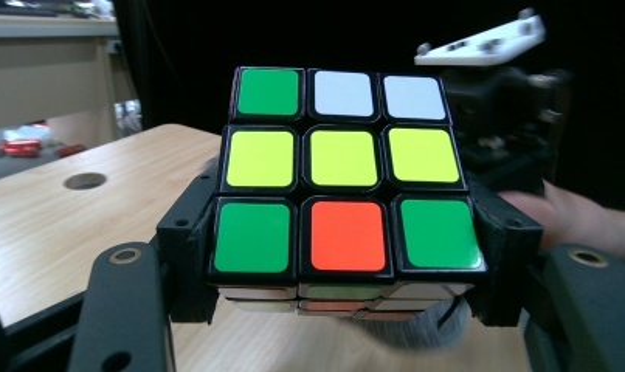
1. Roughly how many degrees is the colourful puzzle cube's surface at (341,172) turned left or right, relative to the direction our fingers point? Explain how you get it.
Normal (right, down, forward): [0.04, -0.41, -0.91]
Fingers: [-0.05, -0.30, 0.95]
Result: 0 degrees
